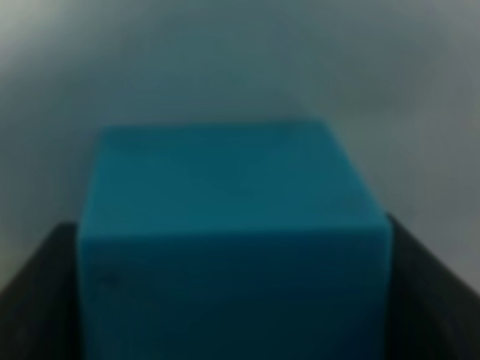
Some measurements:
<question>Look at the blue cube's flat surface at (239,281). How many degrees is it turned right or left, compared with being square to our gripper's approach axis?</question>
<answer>right by 4°</answer>
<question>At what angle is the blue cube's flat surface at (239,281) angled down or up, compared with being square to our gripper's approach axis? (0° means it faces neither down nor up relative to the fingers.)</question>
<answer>up by 10°</answer>
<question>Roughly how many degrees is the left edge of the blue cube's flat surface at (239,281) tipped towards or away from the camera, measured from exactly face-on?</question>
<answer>towards the camera by 9°</answer>
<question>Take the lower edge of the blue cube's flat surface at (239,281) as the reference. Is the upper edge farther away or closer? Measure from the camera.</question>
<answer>closer</answer>
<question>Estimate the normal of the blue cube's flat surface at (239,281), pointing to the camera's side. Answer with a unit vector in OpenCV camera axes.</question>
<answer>[0.14, 0.36, -0.92]</answer>
